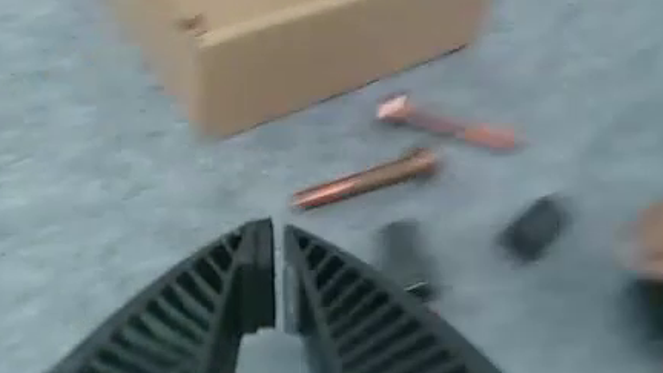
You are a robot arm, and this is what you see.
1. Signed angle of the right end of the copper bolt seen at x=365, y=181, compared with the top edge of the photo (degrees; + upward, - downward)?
18
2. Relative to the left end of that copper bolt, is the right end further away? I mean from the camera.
Yes.
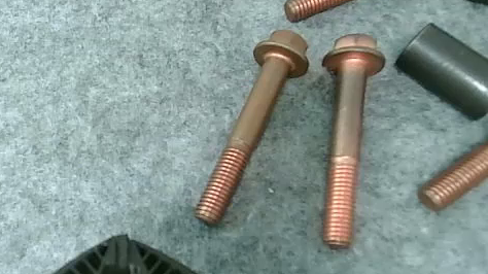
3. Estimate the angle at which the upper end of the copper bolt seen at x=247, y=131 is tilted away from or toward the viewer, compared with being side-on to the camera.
Away from the viewer by 24 degrees.
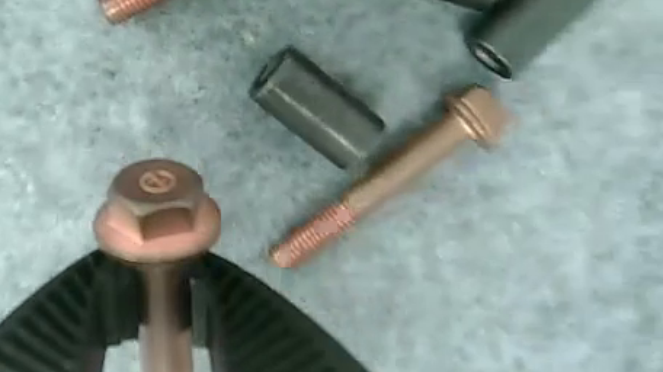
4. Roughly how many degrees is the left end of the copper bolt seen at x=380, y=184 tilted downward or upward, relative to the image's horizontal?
Downward by 37 degrees.
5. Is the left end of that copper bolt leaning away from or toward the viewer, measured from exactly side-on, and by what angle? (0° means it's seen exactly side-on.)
Away from the viewer by 3 degrees.
